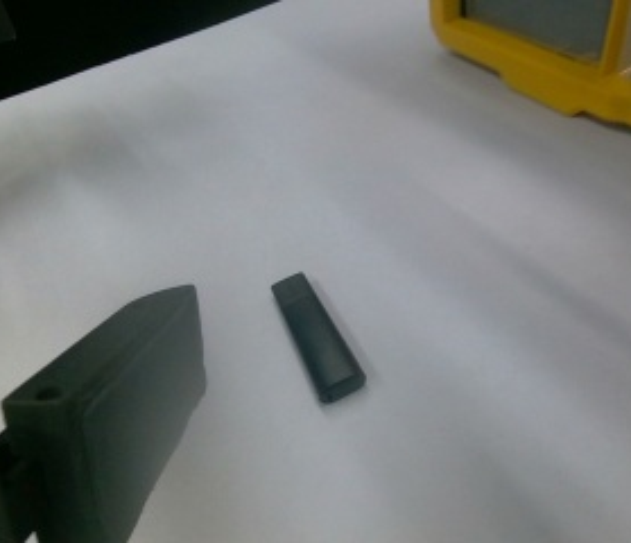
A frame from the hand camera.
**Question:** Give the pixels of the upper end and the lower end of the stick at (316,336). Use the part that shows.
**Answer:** (286,278) and (346,396)

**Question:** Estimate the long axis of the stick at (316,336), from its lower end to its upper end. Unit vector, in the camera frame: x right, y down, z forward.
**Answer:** x=-0.36, y=-0.62, z=0.70

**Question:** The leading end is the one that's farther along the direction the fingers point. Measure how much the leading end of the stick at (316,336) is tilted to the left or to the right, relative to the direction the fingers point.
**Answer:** 29 deg to the left

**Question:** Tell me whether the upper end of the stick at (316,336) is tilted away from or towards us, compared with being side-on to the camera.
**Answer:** away from us

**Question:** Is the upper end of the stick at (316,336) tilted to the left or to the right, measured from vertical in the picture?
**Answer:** to the left

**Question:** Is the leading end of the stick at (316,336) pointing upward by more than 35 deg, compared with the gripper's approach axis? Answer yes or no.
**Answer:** no

